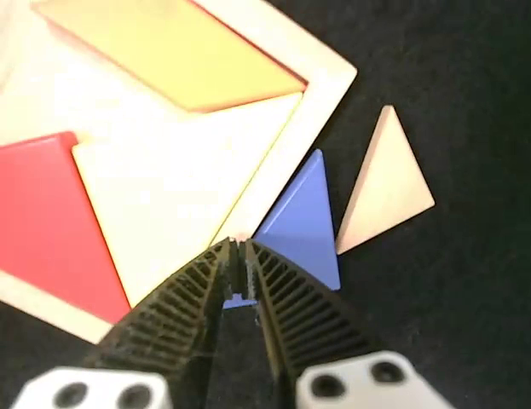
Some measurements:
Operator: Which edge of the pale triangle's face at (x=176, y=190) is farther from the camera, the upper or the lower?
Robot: Lower
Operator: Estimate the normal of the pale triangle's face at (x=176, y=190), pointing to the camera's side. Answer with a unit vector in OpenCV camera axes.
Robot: (0.01, 0.29, -0.96)
